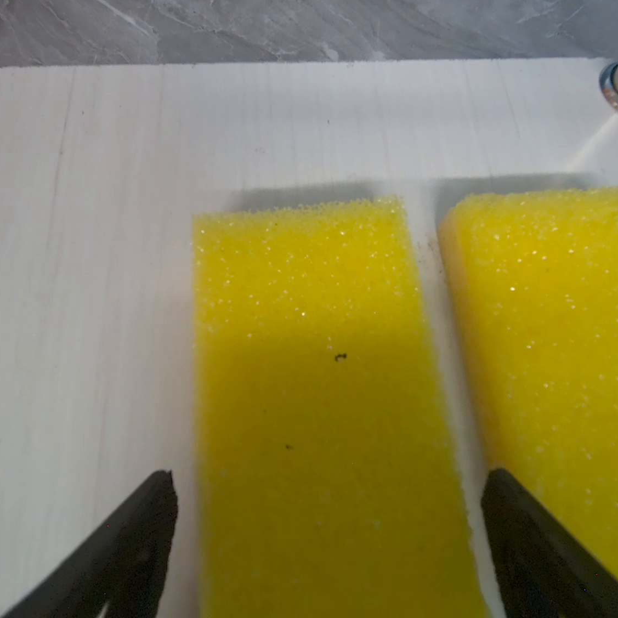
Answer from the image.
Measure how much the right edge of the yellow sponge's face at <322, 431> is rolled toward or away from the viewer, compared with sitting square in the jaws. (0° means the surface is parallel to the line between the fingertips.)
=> 4 deg away
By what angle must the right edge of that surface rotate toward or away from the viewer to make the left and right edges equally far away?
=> turn it 2 deg toward the viewer
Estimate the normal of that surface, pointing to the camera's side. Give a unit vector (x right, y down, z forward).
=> (0.00, -0.24, -0.97)
